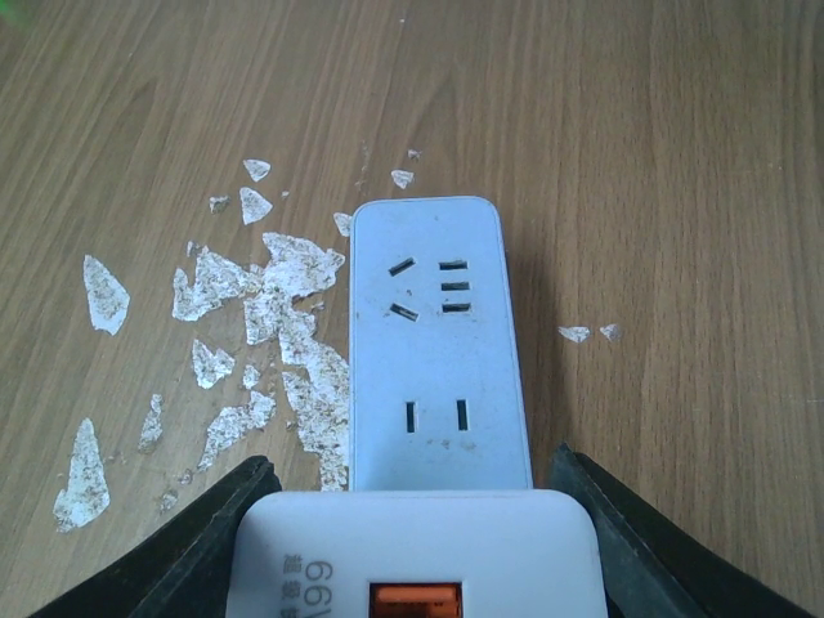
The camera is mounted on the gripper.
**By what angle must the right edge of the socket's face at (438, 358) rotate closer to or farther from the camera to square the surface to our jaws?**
Turn it farther from the camera by 4°

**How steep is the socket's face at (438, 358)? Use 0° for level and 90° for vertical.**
2°

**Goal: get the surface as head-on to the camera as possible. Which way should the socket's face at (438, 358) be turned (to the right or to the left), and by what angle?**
Turn it right by 2°

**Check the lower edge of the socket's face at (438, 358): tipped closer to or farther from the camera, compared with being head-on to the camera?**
Closer

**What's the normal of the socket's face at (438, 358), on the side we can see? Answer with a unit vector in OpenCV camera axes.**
[-0.09, -0.38, -0.92]

